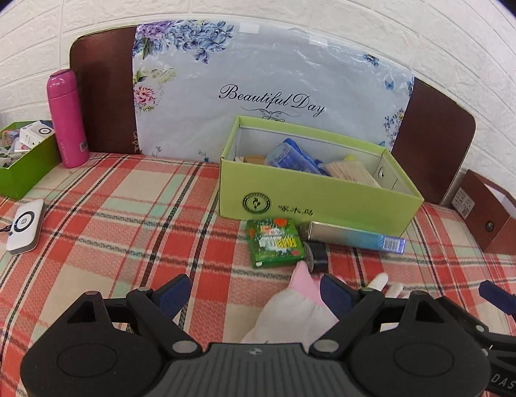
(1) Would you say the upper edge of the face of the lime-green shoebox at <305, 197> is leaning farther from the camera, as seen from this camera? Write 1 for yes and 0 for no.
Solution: 0
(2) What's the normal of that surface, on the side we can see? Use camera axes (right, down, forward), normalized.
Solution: x=-0.06, y=0.62, z=-0.78
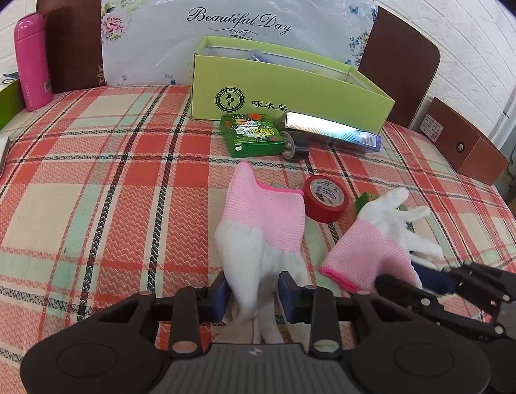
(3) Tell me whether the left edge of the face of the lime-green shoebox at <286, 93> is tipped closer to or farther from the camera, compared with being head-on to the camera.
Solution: Closer
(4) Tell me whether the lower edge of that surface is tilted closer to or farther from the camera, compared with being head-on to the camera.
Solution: Farther
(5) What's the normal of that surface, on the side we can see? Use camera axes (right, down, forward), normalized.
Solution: x=0.10, y=0.75, z=-0.66
